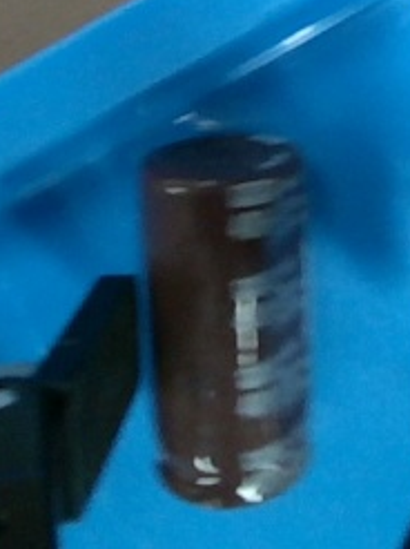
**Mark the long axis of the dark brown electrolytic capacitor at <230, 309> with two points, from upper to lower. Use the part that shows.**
<219, 134> and <242, 505>

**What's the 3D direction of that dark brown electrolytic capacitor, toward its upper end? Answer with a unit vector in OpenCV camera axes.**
[-0.08, -0.90, -0.42]

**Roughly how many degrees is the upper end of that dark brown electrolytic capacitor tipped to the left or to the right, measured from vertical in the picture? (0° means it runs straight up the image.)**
left by 4°

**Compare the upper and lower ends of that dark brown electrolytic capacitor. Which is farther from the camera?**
lower

